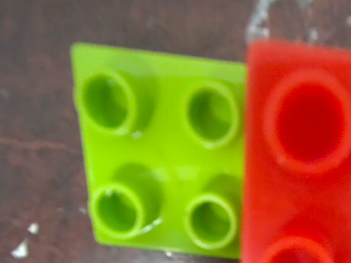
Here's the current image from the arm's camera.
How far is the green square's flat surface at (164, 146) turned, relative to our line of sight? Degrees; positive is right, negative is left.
-25
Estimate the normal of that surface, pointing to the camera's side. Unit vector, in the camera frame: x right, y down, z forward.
[-0.40, 0.03, -0.91]
